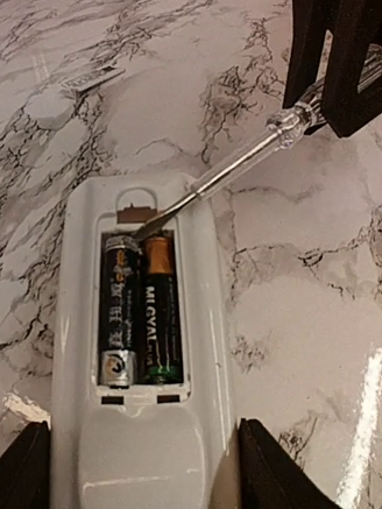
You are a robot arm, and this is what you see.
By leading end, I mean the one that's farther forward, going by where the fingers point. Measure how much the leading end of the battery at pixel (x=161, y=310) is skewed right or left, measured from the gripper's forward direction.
1 degree left
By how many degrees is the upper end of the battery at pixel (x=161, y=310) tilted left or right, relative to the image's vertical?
3 degrees left
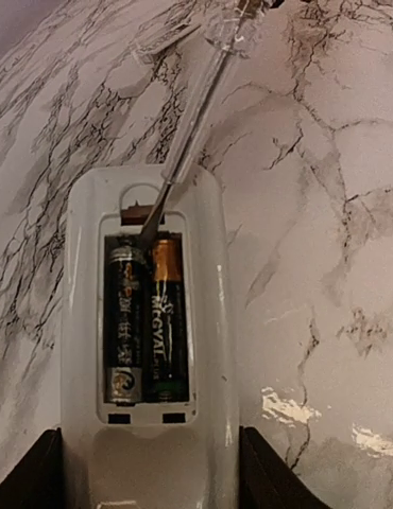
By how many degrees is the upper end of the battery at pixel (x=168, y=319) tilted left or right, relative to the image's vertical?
0 degrees
